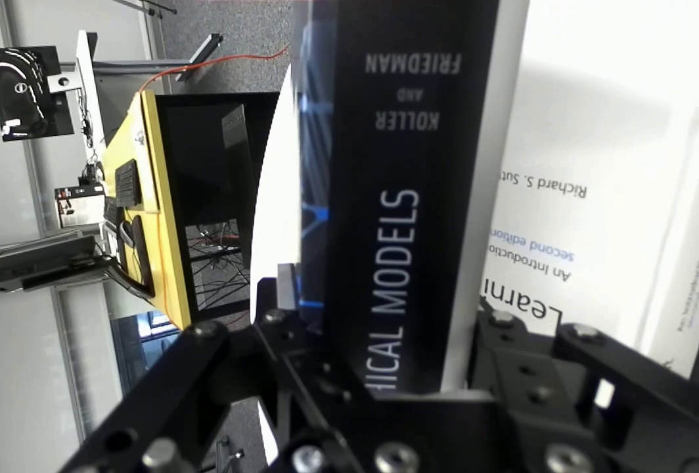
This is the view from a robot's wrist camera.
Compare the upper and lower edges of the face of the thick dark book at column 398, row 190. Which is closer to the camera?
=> the upper edge
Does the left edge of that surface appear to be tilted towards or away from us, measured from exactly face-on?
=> towards us
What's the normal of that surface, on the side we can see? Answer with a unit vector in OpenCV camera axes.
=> x=0.12, y=0.36, z=-0.92
